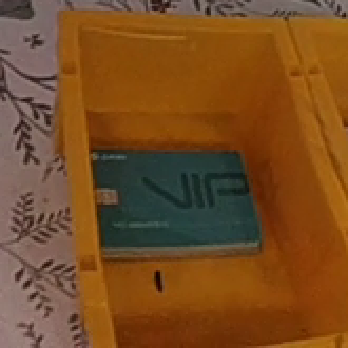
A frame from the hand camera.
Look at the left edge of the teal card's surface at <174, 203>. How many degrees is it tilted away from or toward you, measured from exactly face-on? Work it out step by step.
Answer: Normal (right, down, forward): x=0.21, y=-0.45, z=-0.87
Result: 13° toward me
